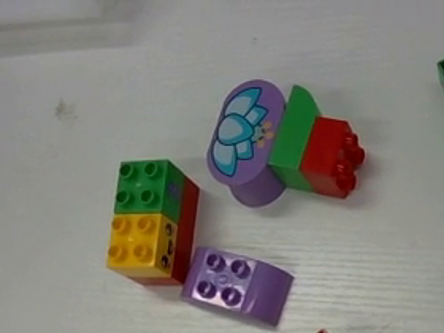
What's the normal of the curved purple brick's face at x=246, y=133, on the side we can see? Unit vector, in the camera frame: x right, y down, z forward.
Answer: x=-0.42, y=-0.41, z=-0.81
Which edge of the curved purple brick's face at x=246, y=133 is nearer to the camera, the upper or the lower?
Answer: lower
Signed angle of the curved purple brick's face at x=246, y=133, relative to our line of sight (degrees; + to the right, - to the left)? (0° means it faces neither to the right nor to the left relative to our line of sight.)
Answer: -26
